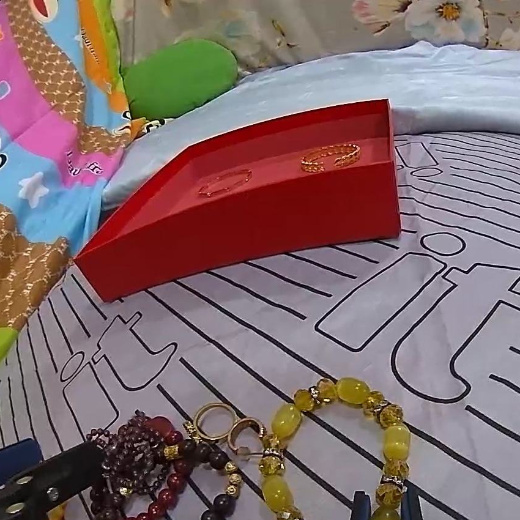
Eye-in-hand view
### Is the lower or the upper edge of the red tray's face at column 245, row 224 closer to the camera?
The upper edge

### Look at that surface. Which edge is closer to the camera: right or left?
The right edge

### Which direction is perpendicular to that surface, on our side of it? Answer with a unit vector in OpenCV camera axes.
[-0.20, 0.59, -0.78]

